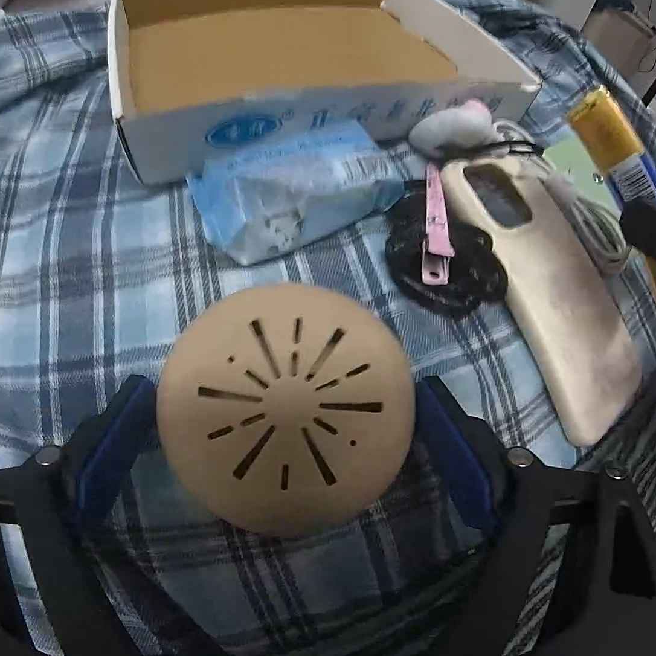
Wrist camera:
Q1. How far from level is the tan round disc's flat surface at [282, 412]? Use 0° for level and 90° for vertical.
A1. 2°

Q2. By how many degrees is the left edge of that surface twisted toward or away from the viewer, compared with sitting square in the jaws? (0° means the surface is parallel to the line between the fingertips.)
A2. 1° toward the viewer

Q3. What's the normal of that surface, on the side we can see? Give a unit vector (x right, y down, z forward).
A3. (0.14, -0.35, -0.93)

